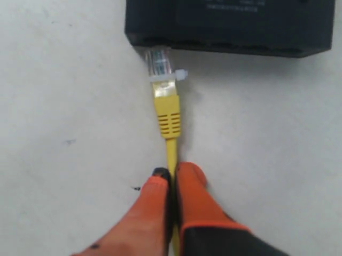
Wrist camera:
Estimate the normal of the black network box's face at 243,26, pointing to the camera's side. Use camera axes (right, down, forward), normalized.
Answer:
x=0.03, y=0.13, z=-0.99
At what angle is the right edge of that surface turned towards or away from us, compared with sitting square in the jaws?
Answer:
away by 1 degree
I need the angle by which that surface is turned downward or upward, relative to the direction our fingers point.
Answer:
up by 15 degrees
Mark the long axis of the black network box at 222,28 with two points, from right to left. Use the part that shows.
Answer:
334,33 and 125,24
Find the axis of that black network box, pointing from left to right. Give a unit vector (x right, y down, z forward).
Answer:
x=1.00, y=0.04, z=0.01
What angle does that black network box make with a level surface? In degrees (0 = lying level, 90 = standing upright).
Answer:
2 degrees
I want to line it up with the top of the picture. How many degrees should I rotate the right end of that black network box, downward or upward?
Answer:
turn it up by 3 degrees
